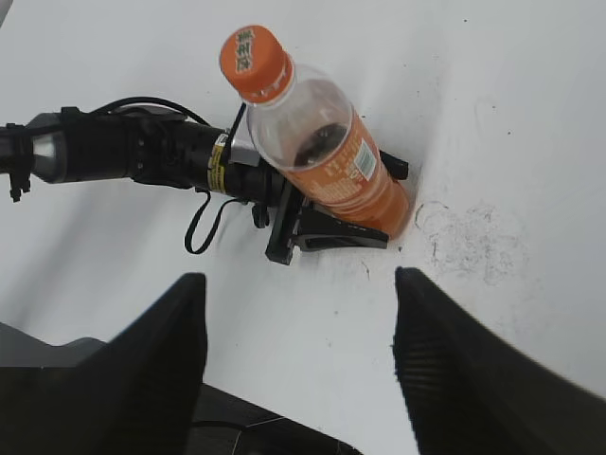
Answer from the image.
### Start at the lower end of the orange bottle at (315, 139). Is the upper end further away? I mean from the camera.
no

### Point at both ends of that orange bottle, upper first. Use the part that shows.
(229, 37) and (396, 234)

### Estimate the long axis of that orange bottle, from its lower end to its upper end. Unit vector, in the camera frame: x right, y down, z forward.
x=-0.46, y=-0.36, z=-0.81

